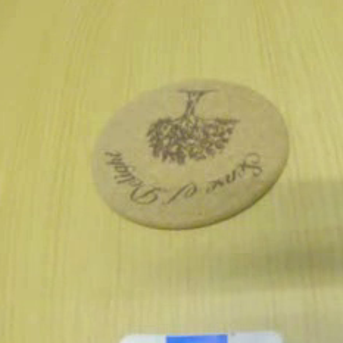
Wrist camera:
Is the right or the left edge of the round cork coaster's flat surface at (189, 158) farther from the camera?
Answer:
left
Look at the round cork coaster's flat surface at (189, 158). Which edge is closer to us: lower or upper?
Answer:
lower
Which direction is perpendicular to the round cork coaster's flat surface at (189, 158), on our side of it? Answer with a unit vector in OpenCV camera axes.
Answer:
x=-0.23, y=-0.63, z=-0.75
